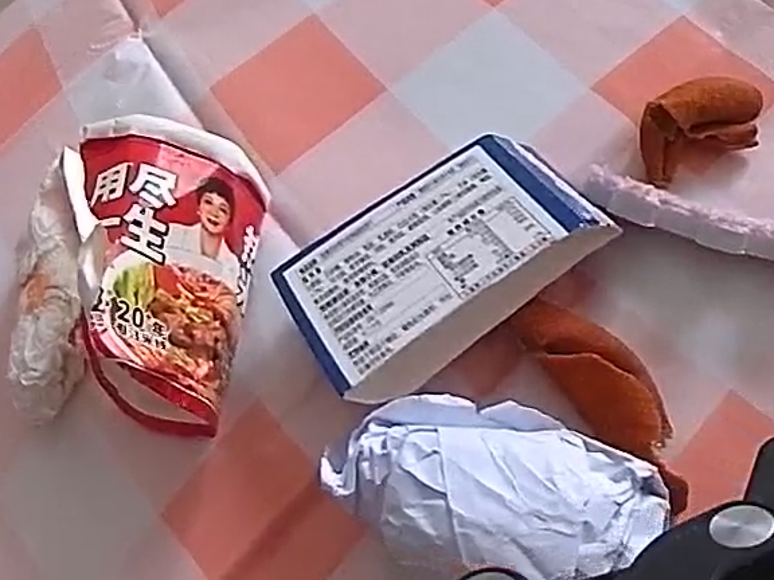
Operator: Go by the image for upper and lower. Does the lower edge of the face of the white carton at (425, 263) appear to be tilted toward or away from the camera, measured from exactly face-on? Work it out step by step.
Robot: Normal (right, down, forward): (-0.32, -0.60, -0.73)
Result: toward the camera
